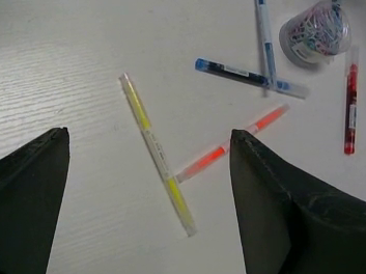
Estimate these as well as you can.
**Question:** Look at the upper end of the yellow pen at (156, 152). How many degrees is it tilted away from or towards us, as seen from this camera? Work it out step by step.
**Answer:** Ends: upper (122, 74); lower (192, 234)
Axis, lower to upper (right, down, forward): x=-0.40, y=-0.91, z=-0.04
Result: 3° towards.

